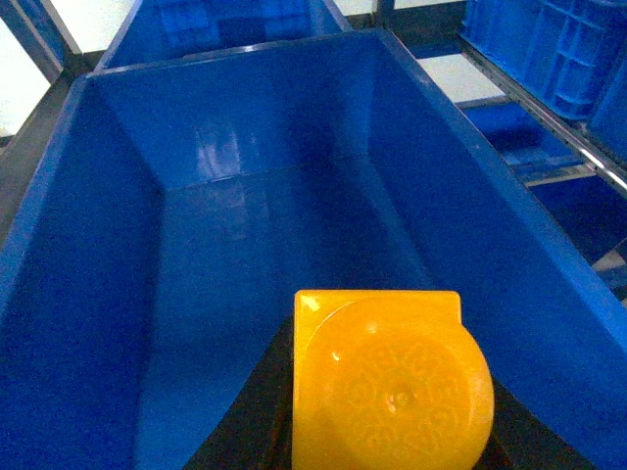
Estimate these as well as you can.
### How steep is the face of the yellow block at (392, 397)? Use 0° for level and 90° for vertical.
23 deg

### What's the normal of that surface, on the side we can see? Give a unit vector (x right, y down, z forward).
x=-0.11, y=-0.30, z=-0.95

